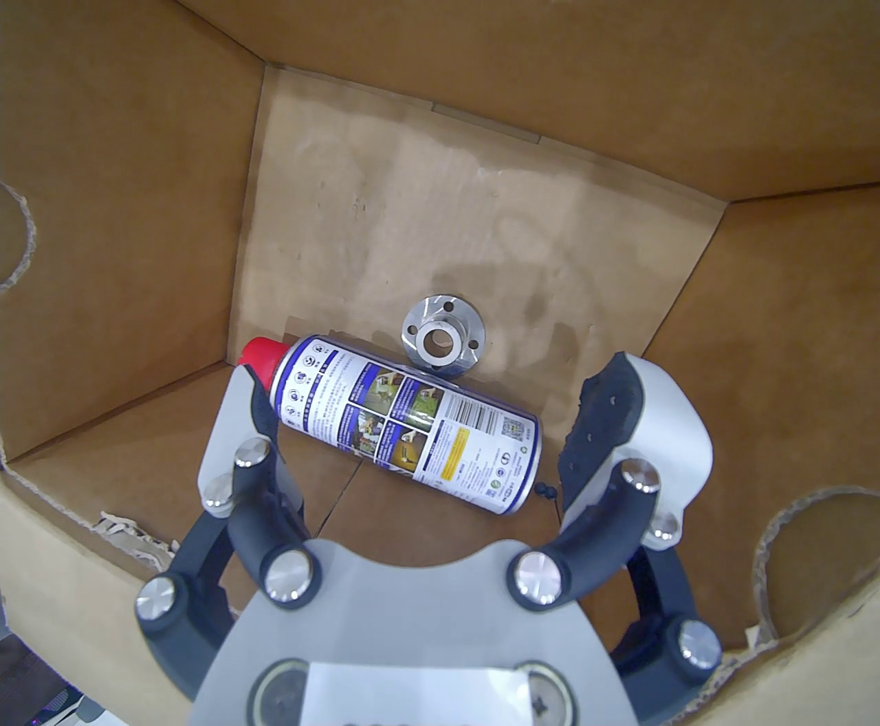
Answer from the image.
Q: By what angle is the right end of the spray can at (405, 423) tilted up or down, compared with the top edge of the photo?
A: down by 24°
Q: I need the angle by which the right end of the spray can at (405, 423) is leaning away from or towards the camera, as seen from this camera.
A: towards by 5°
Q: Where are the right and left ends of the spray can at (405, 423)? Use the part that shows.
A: (535, 479) and (277, 365)
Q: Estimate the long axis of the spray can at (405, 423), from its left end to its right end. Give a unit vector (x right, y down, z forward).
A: [0.92, 0.39, -0.05]
